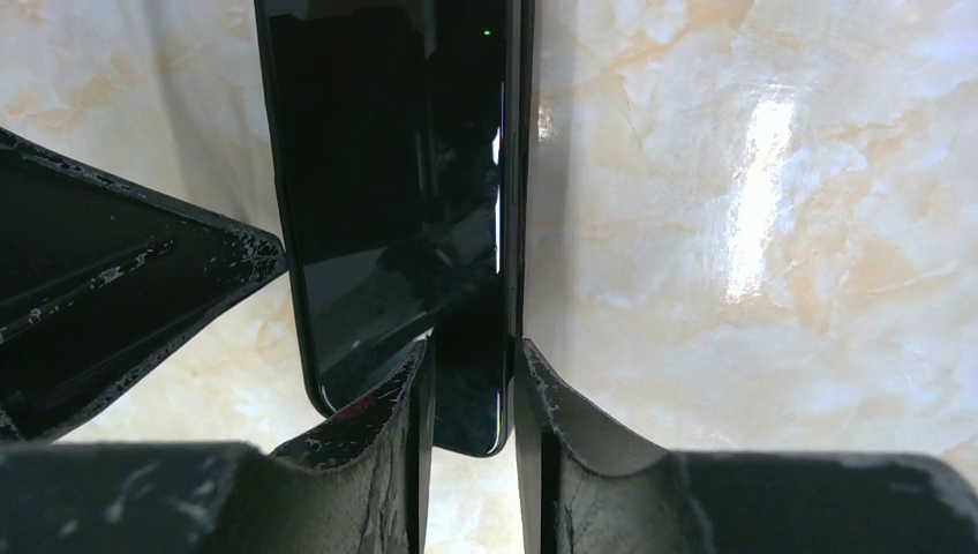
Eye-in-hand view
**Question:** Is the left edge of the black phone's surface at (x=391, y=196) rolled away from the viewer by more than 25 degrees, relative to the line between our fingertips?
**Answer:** No.

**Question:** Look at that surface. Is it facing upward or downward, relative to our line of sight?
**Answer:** Down.

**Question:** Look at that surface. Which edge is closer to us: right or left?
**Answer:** Right.

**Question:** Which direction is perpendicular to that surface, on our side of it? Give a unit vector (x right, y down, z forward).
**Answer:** [-0.23, 0.34, -0.91]

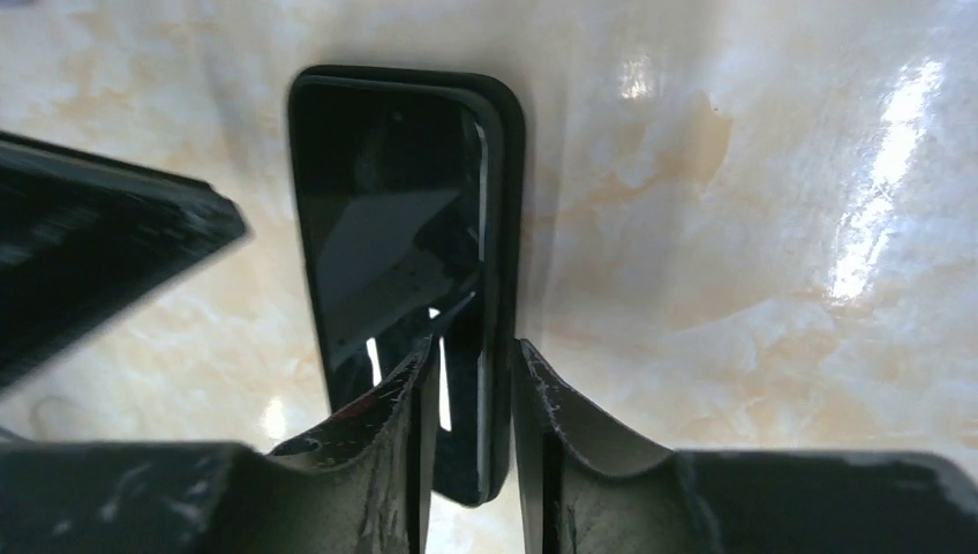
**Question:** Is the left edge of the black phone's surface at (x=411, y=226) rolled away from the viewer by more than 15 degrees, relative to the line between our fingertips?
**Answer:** Yes.

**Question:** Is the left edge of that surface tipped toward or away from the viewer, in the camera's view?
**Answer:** Away.

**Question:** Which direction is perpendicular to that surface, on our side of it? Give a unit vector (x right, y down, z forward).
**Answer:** [-0.44, 0.40, -0.81]

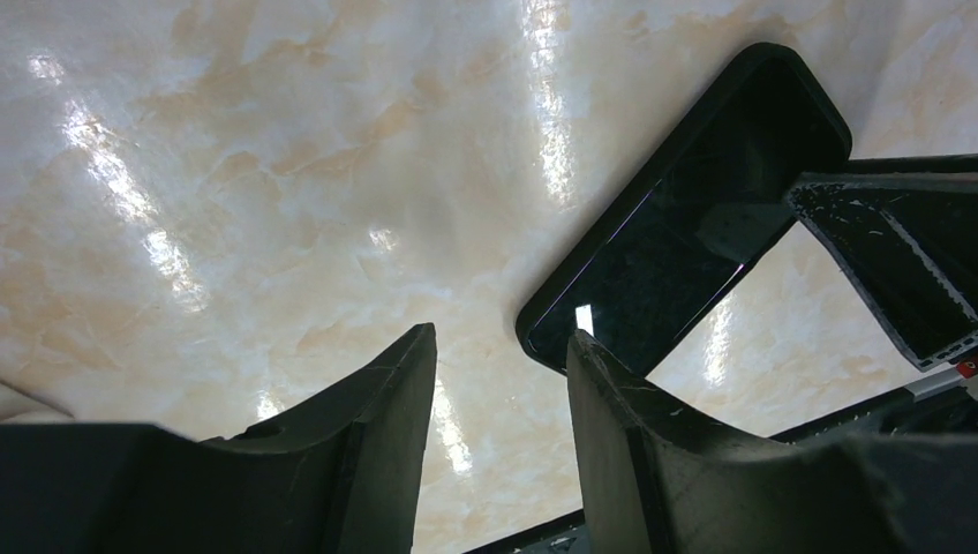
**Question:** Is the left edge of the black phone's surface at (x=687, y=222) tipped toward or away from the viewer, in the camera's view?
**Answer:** Toward.

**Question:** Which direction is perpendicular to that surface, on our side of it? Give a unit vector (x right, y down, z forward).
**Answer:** [0.25, 0.50, -0.83]

